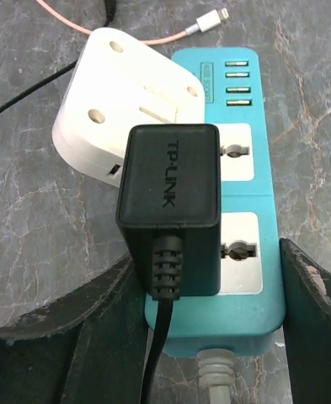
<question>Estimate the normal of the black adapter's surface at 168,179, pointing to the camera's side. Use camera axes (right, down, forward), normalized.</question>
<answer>(-0.13, -0.44, -0.89)</answer>
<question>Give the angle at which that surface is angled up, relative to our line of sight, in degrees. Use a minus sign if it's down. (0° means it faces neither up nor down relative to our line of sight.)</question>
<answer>30</answer>
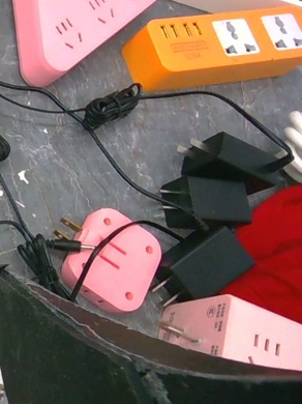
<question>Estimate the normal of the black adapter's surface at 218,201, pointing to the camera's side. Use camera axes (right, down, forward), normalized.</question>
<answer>(0.64, -0.31, -0.70)</answer>
